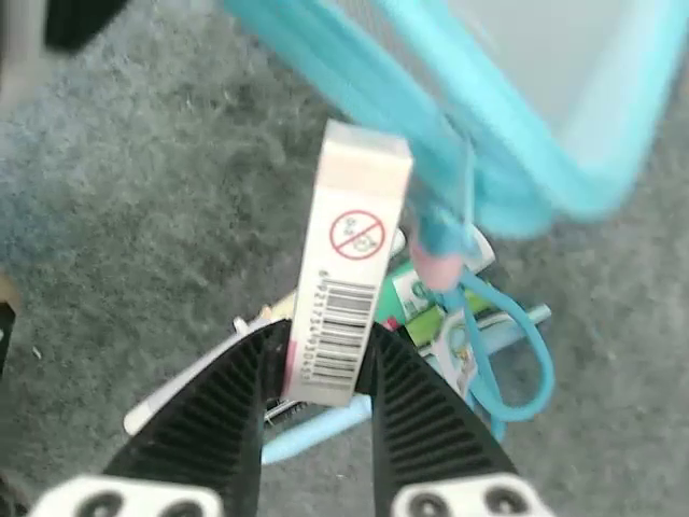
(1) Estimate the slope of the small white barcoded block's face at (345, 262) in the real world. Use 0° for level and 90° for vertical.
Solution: 21°
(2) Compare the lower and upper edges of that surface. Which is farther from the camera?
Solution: the lower edge
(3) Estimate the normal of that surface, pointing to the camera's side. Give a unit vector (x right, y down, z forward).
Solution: [0.02, 0.50, -0.87]
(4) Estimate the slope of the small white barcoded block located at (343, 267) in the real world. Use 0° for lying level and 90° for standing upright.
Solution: 20°
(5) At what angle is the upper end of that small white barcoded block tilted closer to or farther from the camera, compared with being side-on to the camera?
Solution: closer to the camera by 33°
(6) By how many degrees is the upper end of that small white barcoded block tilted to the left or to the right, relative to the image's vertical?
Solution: to the right by 13°
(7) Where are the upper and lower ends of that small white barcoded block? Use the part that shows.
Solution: (375, 130) and (310, 406)
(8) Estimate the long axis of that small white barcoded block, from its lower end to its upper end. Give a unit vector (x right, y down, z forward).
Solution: [0.20, -0.85, -0.48]
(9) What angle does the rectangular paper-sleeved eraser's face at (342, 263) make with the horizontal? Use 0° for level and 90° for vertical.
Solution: 21°
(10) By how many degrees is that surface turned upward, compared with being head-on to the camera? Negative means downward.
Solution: -30
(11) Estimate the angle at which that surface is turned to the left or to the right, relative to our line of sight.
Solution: to the right by 1°
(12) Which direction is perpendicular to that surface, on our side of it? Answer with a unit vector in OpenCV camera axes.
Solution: [0.01, 0.50, -0.87]
